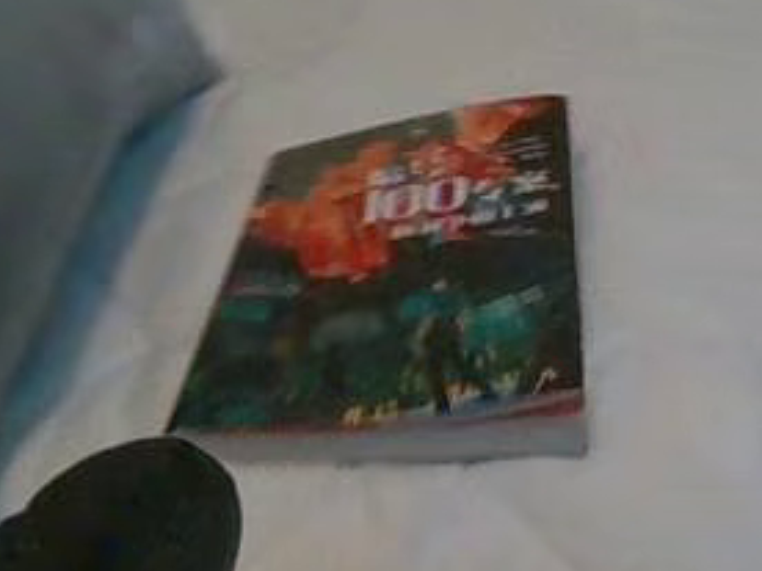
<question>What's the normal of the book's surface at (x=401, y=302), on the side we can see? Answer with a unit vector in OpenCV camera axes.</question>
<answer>x=-0.25, y=-0.78, z=-0.57</answer>
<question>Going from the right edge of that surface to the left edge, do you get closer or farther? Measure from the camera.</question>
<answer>Farther</answer>
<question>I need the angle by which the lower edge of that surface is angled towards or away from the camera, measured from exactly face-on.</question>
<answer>53° towards</answer>
